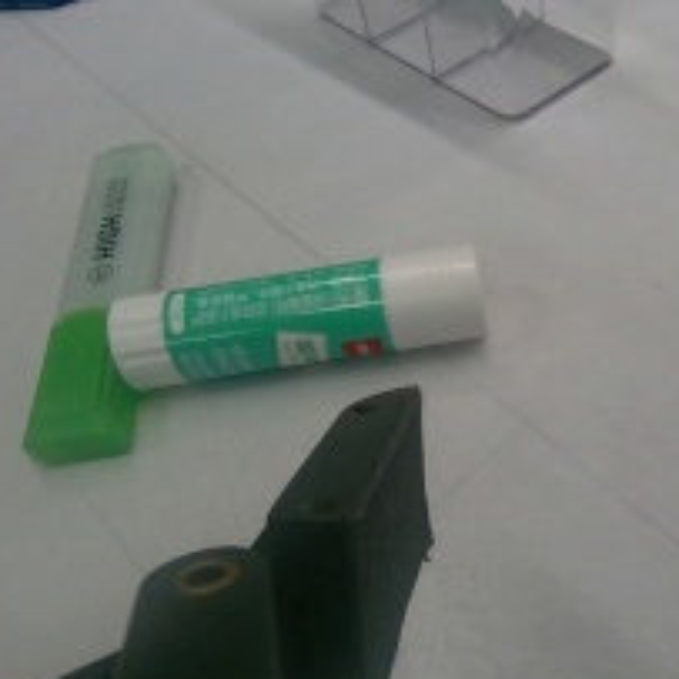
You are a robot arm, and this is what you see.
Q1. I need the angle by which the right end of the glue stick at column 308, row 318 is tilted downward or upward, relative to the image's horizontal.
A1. 9 degrees upward

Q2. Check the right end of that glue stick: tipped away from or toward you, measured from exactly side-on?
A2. toward me

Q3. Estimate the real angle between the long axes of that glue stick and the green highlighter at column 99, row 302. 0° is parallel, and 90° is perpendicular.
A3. 90 degrees

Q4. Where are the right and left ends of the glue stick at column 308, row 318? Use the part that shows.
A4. column 481, row 290 and column 111, row 349

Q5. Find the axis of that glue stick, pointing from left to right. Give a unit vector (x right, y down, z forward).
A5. [0.97, -0.17, -0.18]

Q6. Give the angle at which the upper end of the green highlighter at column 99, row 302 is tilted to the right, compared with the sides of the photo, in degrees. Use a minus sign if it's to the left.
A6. 13

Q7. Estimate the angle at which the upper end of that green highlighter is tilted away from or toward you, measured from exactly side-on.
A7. 43 degrees away from me

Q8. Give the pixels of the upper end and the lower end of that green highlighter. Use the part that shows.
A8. column 137, row 139 and column 61, row 465

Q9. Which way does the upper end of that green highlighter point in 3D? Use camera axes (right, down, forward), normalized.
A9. [-0.01, -0.76, 0.65]

